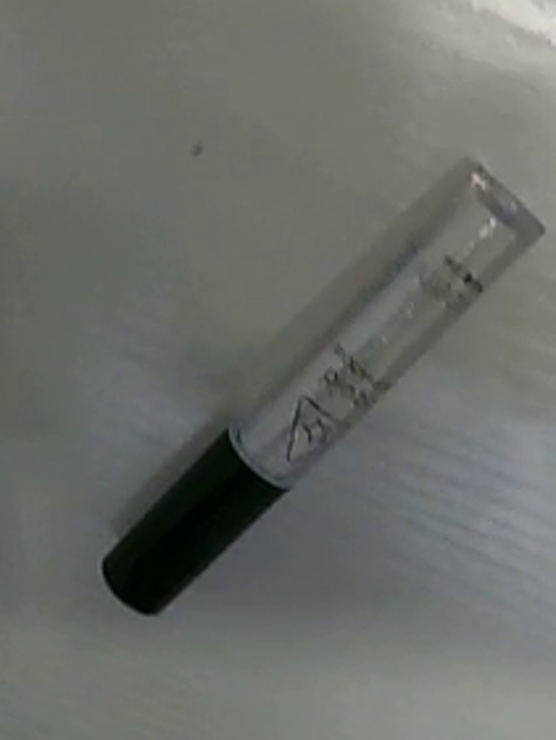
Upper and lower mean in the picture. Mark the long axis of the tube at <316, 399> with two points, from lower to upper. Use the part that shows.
<126, 604> and <509, 191>
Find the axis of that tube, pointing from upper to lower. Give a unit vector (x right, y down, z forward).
x=-0.64, y=0.71, z=0.28
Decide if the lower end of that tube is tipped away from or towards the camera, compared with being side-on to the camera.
Away
